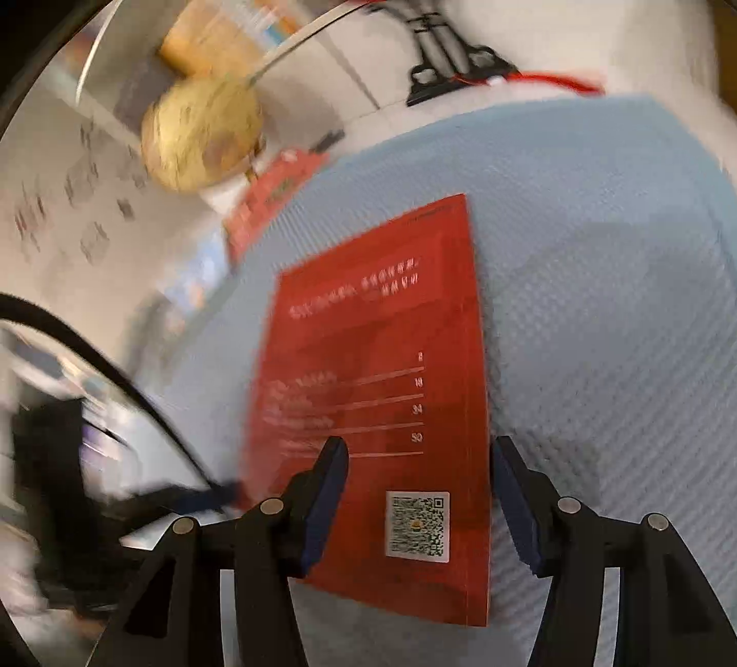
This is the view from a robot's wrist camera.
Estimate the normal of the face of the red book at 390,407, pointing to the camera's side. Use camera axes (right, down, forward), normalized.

(-0.57, -0.45, -0.69)

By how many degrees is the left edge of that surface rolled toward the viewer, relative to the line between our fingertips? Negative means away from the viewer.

-27

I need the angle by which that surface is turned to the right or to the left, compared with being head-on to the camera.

to the left by 32°

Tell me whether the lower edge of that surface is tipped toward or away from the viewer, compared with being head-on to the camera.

toward the viewer

